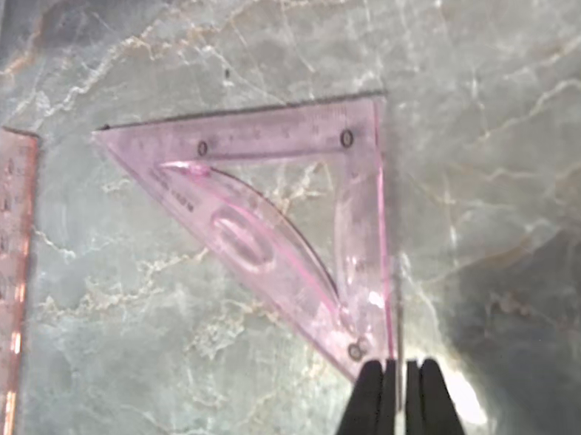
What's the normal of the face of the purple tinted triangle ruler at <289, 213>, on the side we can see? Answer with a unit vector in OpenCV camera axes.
[-0.63, 0.11, -0.77]
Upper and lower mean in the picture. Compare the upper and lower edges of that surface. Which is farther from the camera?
the lower edge
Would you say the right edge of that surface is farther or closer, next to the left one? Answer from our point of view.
closer
